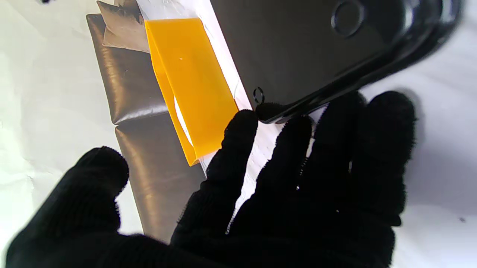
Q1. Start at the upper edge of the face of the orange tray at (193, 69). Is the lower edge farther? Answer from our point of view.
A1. nope

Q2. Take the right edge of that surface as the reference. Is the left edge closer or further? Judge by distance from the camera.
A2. closer

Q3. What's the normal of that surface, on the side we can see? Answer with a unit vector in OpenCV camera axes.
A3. [0.34, -0.29, -0.90]

